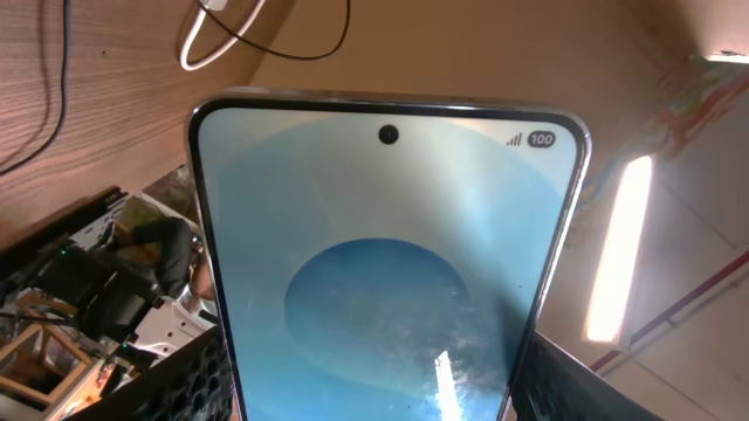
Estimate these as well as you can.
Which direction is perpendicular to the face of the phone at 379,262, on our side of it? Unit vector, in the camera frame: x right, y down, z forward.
[-0.02, 0.40, -0.92]
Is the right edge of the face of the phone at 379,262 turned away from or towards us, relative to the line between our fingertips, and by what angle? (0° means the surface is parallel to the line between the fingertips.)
Towards us by 1 degree.
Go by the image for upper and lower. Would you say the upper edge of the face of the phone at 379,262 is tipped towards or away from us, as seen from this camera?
Towards us.
